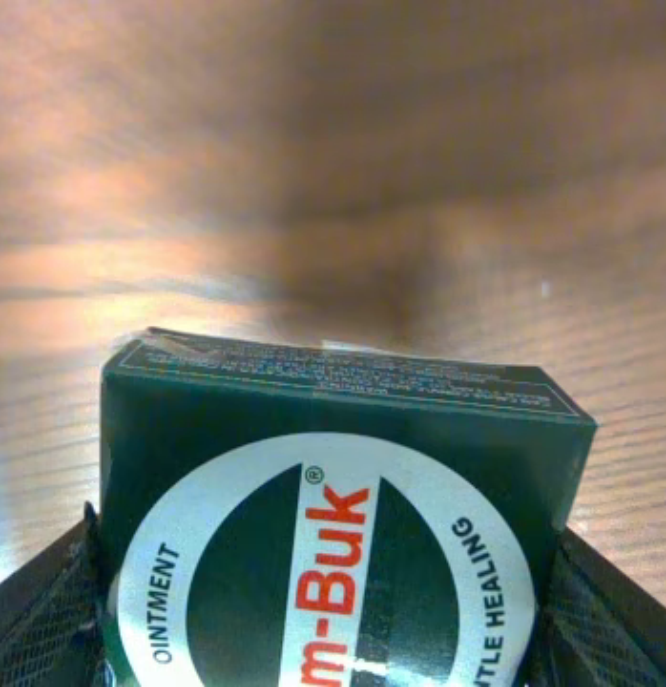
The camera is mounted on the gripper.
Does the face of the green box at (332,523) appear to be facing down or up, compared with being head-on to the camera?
down
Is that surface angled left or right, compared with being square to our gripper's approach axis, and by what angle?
1 degree left
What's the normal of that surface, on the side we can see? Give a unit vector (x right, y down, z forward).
x=-0.01, y=0.19, z=-0.98
